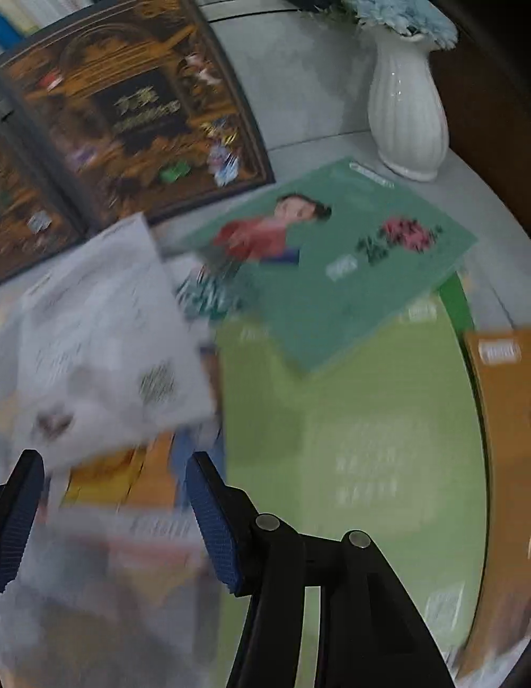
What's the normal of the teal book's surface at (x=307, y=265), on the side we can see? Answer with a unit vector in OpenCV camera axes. [-0.08, -0.55, -0.83]
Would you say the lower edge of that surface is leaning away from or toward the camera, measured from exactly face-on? Toward the camera.
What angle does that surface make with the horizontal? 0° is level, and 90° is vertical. 3°.
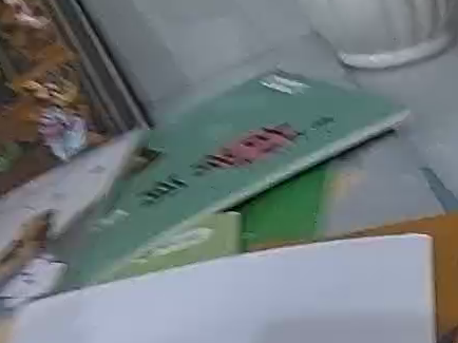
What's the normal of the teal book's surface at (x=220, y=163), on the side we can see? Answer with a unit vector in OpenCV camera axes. [-0.40, -0.85, -0.35]
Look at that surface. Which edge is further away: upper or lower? The upper edge.
